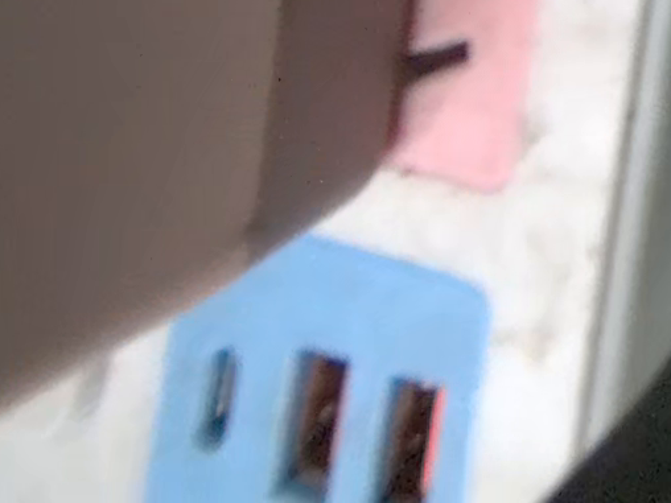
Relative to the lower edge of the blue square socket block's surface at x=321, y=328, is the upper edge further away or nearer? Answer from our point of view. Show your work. Normal (right, down, forward): [-0.68, 0.40, -0.62]
Result: nearer
